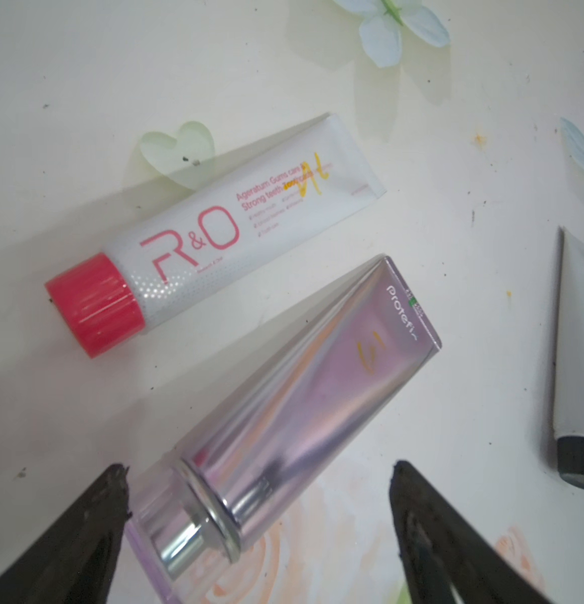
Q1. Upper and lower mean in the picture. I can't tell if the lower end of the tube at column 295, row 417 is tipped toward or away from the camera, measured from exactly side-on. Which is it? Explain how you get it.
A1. Ends: lower column 144, row 570; upper column 422, row 287
Axis, upper to lower (right, down, forward): [-0.70, 0.53, -0.47]
Result: Toward

